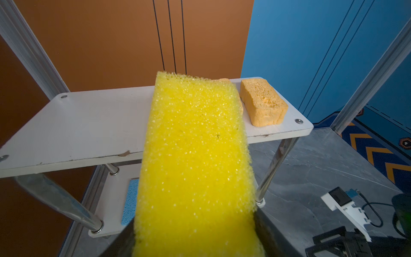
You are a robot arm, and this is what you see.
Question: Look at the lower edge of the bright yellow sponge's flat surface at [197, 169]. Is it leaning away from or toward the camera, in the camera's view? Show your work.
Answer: Normal (right, down, forward): x=0.21, y=-0.49, z=-0.85
Result: toward the camera

